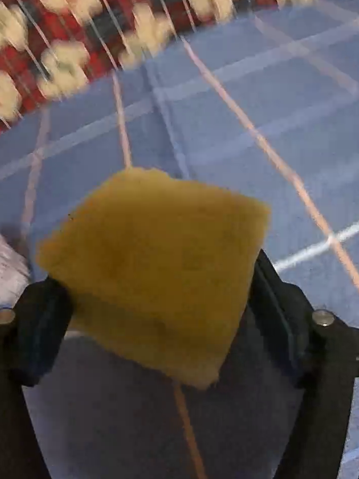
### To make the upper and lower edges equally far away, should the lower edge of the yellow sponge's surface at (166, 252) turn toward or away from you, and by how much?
Turn it 29° away from me.

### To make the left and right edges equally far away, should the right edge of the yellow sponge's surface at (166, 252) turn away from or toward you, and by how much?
Turn it 5° away from me.

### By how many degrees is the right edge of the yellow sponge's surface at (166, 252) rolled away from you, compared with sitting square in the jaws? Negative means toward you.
-6

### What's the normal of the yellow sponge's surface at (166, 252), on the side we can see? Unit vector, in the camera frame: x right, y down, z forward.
x=-0.05, y=-0.52, z=-0.85

